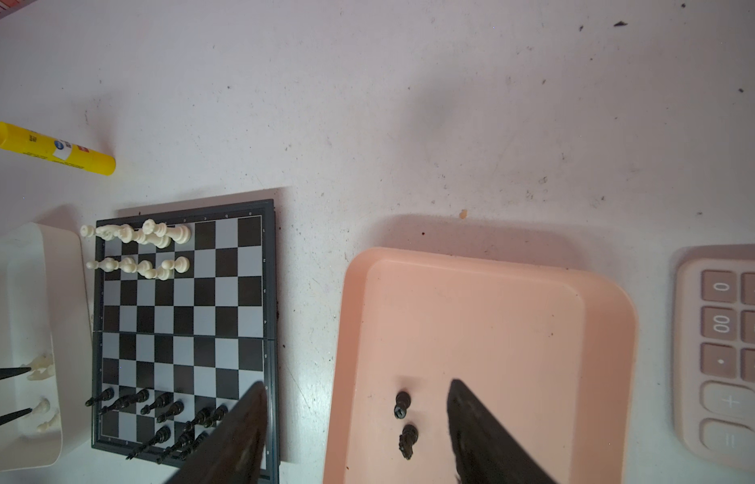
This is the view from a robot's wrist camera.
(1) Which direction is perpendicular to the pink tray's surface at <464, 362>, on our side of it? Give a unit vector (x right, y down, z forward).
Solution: [-0.20, -0.05, -0.98]
